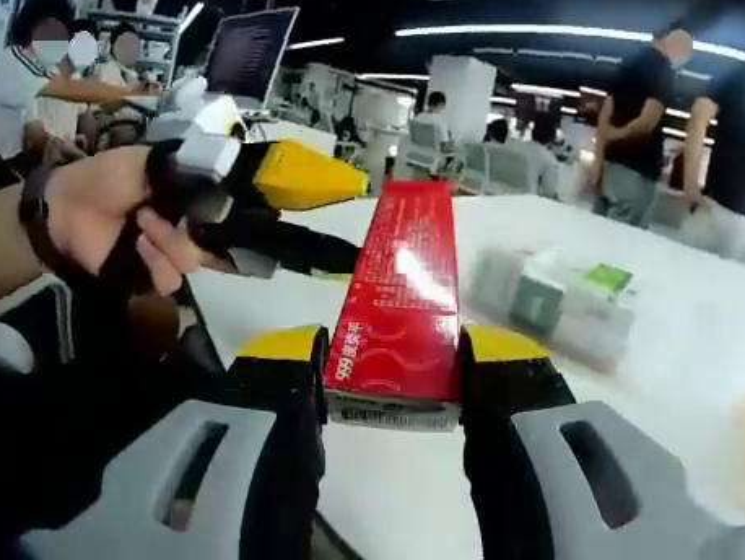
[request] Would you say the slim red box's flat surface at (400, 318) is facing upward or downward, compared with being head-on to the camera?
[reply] Up
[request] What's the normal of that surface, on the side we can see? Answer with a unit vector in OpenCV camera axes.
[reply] [-0.03, -0.74, -0.68]
